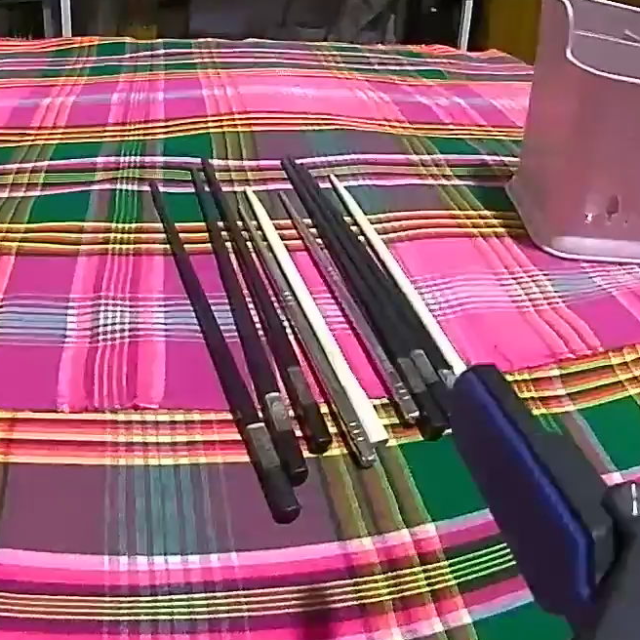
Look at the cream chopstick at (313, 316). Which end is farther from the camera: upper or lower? the upper end
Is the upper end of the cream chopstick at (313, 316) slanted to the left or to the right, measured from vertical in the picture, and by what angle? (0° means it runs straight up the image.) to the left by 27°
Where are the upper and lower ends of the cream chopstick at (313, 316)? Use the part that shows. (246, 187) and (379, 445)
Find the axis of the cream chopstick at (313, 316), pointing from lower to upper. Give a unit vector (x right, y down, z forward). x=-0.33, y=-0.63, z=0.70
